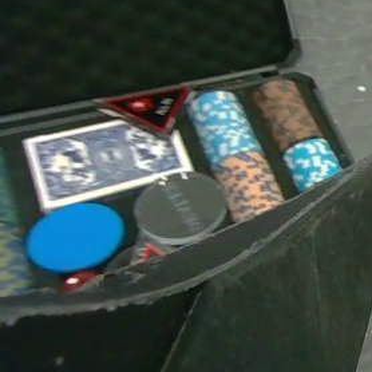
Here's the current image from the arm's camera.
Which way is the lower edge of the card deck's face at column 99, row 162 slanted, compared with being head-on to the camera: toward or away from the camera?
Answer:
Toward.
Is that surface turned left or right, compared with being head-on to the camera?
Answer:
Left.
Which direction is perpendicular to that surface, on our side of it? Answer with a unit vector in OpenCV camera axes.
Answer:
x=-0.08, y=-0.51, z=-0.86
